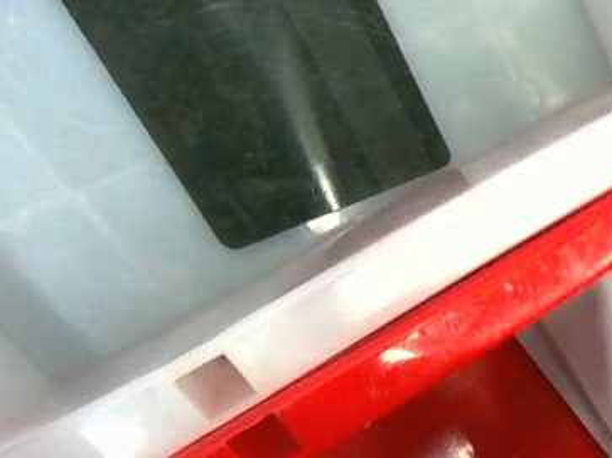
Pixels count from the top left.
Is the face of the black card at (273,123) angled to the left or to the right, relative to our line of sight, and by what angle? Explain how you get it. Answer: Normal (right, down, forward): [0.03, -0.03, -1.00]
Result: 0°
